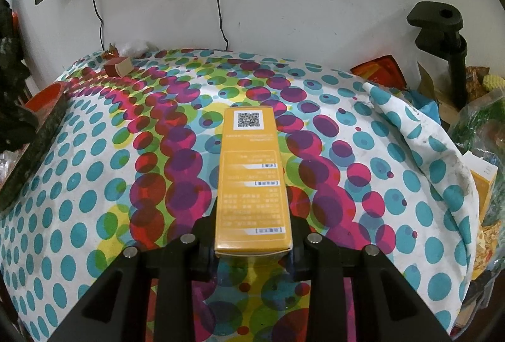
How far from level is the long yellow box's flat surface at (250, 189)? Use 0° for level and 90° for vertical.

2 degrees.

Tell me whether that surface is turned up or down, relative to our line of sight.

Up.

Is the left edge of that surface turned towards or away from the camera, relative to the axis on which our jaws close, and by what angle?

0 degrees.

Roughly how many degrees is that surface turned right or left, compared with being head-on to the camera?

Right by 1 degree.

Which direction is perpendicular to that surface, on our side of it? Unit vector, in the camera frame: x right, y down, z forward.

[0.02, -0.54, -0.84]

